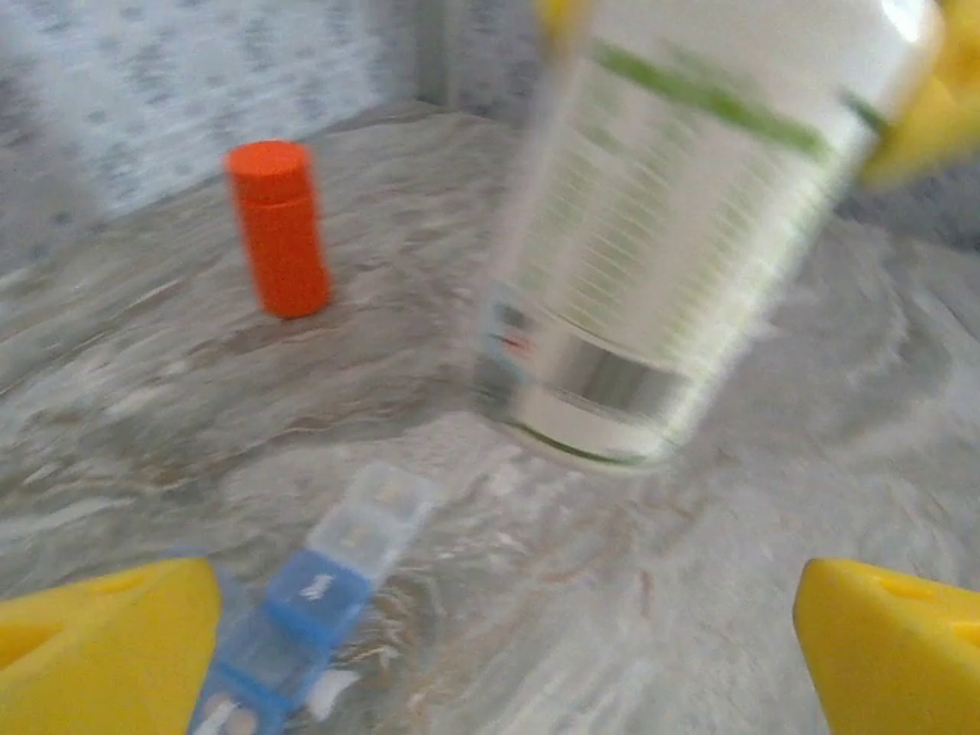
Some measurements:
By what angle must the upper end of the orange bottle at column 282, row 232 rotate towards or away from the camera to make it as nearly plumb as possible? 0°
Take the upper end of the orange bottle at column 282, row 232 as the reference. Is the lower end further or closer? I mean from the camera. further
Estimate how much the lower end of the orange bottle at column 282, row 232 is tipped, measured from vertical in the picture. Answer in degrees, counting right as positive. 10
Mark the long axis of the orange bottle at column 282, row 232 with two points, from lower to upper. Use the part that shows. column 297, row 317 and column 266, row 141
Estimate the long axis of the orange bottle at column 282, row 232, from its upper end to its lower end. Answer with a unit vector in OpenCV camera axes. x=-0.07, y=0.75, z=0.66
